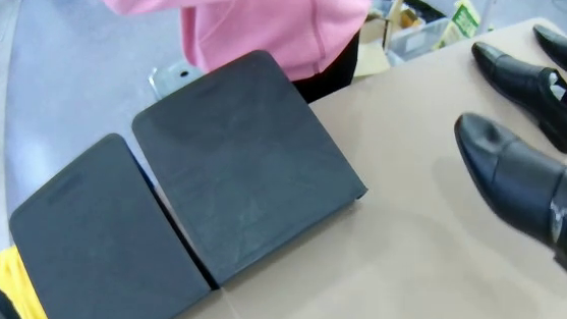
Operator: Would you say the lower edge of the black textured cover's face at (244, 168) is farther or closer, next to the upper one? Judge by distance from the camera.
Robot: closer
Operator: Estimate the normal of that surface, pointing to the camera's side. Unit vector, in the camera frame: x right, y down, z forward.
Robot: (0.01, -0.36, -0.93)
